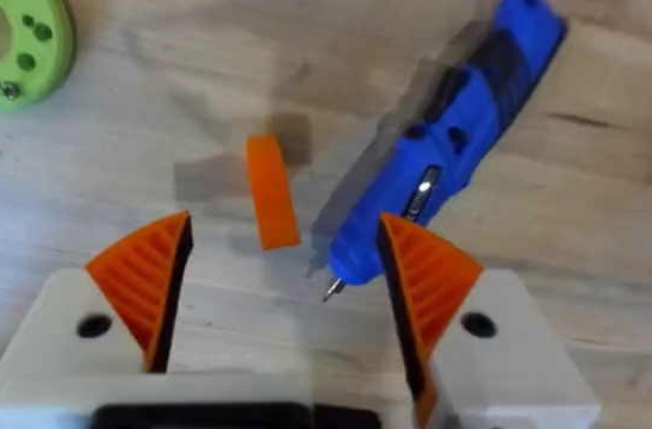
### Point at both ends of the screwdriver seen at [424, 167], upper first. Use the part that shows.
[558, 9] and [316, 295]

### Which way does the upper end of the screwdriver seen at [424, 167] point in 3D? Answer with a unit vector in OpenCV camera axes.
[0.63, -0.77, -0.12]

